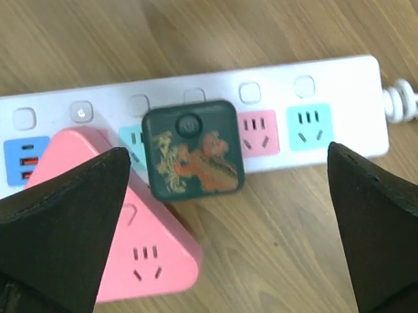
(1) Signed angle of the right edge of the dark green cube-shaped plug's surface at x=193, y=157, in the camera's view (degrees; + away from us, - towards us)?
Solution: -2
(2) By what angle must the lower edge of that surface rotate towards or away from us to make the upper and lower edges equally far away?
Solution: turn it 8° towards us
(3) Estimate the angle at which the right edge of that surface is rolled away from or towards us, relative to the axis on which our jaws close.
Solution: 6° away from us
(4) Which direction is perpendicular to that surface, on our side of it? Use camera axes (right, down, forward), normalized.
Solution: (0.01, 0.14, -0.99)
